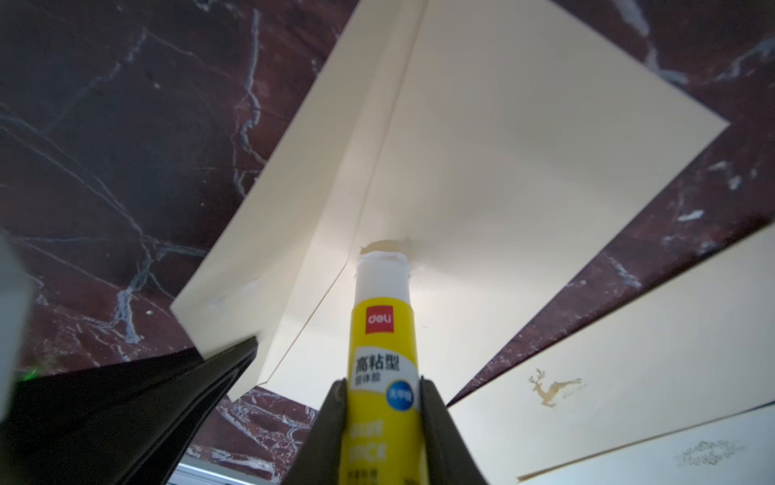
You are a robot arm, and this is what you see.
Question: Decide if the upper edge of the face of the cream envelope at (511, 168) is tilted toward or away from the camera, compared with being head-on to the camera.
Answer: Toward.

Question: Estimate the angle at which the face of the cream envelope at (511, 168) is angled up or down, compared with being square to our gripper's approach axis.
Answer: Down by 2 degrees.

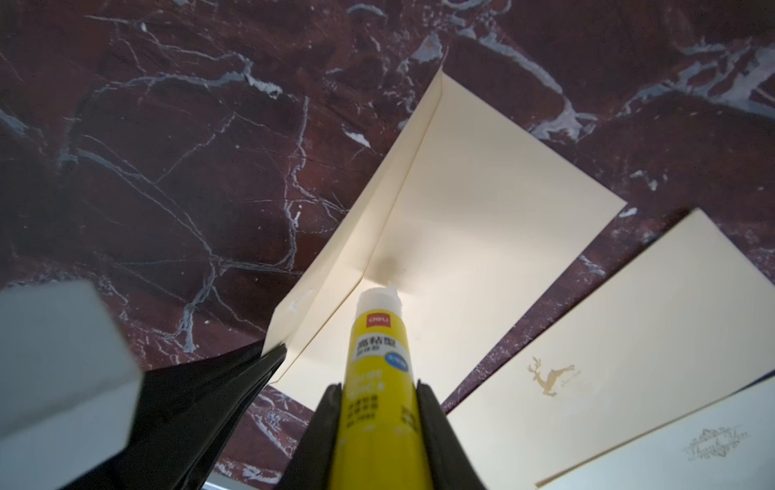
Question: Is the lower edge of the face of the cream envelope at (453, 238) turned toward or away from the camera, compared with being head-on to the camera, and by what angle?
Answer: Away by 19 degrees.

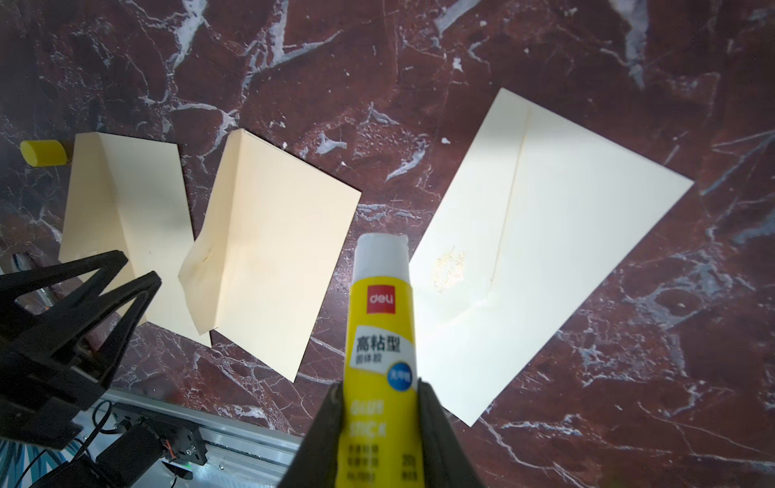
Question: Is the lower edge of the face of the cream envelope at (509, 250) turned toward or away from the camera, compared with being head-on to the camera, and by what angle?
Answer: Away by 21 degrees.

